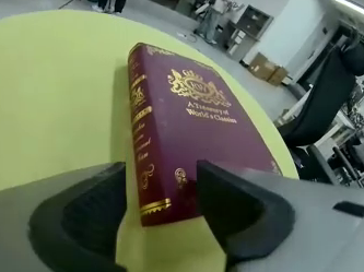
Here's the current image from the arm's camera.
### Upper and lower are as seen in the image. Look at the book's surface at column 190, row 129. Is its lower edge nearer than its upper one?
Yes

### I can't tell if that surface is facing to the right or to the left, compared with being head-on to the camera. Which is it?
To the right

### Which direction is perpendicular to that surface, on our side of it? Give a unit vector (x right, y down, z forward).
[0.51, -0.51, -0.69]

